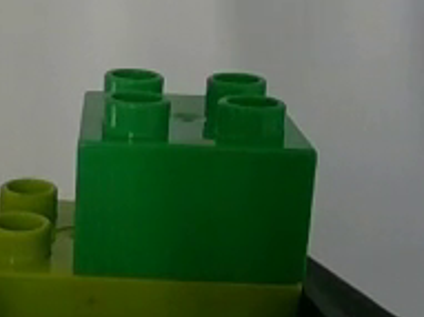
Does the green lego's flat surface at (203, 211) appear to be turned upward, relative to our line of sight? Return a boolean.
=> False
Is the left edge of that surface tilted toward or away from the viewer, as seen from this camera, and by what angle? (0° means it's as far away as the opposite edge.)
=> 6° toward the viewer.
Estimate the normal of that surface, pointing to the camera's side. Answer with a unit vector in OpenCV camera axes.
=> x=0.11, y=0.31, z=-0.94
